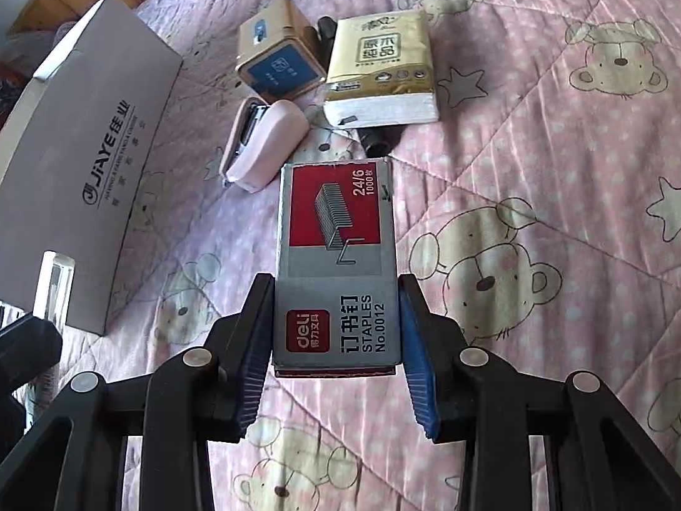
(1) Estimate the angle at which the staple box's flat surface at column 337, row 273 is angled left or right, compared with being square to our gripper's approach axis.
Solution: Left by 6°
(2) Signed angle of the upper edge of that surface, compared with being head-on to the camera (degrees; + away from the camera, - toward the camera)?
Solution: 15
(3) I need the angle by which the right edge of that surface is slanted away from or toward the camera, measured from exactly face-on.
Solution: Toward by 4°
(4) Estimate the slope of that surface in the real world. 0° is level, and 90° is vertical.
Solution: 25°
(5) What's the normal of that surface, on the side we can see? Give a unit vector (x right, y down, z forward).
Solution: [-0.06, -0.31, -0.95]
